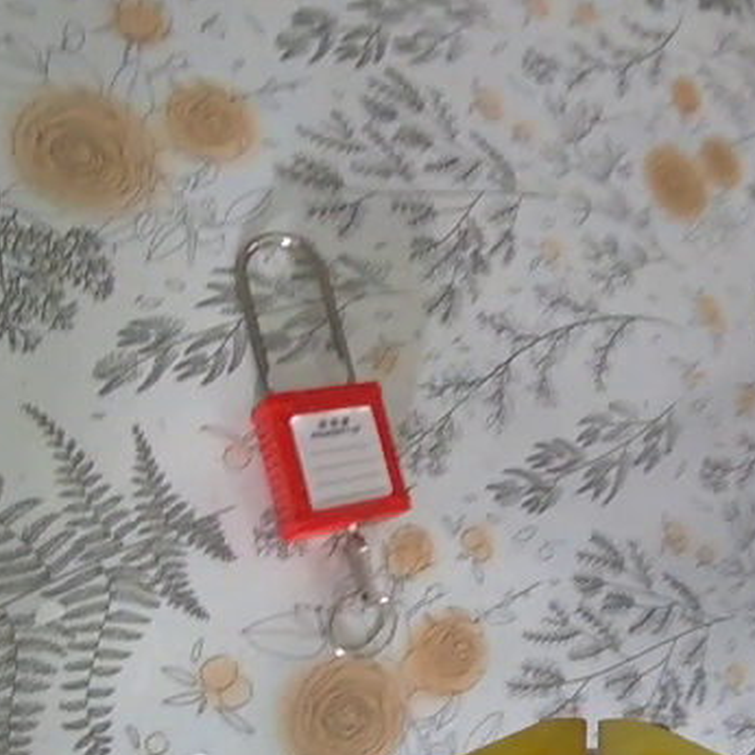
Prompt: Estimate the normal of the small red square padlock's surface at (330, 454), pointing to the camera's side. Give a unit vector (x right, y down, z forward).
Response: (0.37, -0.29, -0.88)

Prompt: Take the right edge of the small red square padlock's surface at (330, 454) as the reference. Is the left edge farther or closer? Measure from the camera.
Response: Closer

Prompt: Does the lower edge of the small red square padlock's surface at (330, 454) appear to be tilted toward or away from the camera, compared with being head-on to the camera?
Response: Toward the camera

